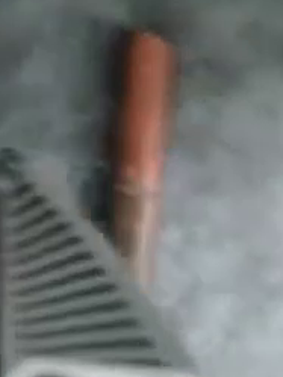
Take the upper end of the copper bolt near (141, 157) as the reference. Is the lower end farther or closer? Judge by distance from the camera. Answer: farther
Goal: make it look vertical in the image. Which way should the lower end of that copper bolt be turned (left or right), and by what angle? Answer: turn it 5 degrees right
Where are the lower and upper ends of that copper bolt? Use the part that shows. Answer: (130, 282) and (153, 34)
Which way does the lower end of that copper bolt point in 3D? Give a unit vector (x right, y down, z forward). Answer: x=-0.11, y=0.98, z=0.18
